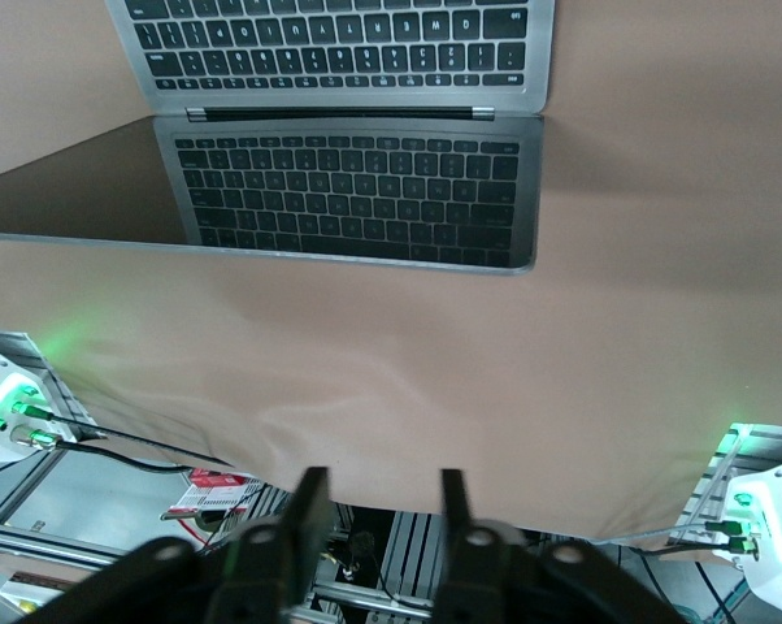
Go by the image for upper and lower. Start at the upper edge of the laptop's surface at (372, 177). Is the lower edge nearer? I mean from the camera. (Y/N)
Y

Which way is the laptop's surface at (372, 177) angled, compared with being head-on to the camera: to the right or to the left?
Left

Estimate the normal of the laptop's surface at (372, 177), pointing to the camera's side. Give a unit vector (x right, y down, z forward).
(-0.11, -0.80, -0.59)

